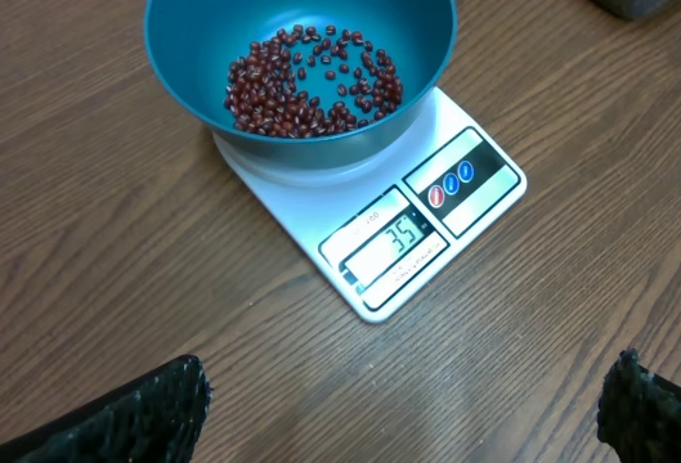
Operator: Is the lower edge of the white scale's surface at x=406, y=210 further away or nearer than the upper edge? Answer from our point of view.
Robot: nearer
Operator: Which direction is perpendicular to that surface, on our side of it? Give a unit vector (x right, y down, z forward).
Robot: (-0.04, -0.27, -0.96)
